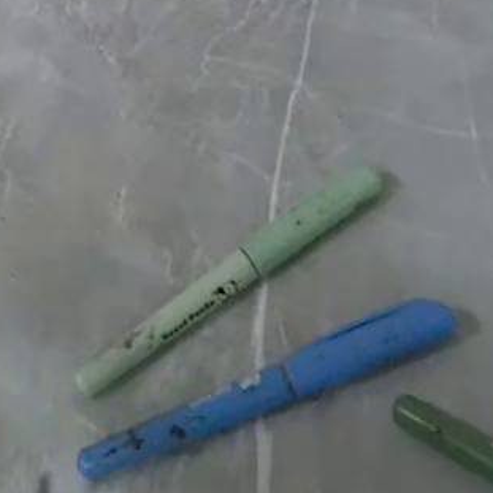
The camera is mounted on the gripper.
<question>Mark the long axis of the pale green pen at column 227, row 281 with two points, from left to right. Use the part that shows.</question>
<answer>column 79, row 390 and column 377, row 170</answer>
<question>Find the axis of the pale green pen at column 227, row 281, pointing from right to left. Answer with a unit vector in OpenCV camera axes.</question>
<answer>[-0.81, 0.58, -0.13]</answer>
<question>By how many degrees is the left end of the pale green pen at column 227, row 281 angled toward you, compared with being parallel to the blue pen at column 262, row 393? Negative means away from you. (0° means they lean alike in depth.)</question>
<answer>8</answer>
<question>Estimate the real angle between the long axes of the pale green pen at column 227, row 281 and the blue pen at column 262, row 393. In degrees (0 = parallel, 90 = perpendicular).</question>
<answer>13°</answer>
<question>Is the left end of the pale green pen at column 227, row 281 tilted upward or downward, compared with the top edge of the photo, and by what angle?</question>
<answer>Downward by 36°</answer>
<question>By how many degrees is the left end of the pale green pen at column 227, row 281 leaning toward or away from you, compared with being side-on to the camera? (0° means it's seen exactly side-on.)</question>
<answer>Toward me by 6°</answer>
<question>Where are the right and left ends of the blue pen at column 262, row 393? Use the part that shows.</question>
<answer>column 452, row 310 and column 81, row 473</answer>
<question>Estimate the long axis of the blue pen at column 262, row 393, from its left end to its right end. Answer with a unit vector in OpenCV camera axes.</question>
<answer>[0.91, -0.42, -0.01]</answer>
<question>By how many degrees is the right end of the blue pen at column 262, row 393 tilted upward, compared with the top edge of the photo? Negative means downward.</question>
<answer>24</answer>
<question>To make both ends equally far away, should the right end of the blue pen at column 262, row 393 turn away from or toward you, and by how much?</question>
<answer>Turn it away from me by 3°</answer>
